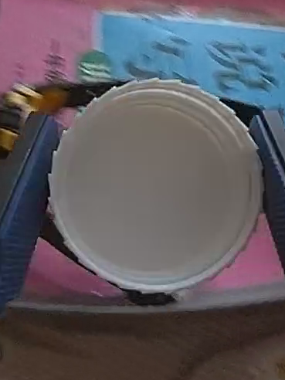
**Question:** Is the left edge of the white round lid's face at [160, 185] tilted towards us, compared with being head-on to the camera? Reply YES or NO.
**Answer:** YES

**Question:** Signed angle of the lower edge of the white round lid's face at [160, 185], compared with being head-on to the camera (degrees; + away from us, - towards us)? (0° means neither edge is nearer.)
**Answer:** -4

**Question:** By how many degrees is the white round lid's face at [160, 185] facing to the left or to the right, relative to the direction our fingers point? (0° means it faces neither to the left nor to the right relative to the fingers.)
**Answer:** 9° right

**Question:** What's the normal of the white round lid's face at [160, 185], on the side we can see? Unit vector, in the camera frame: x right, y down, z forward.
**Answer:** [0.11, -0.06, -0.99]

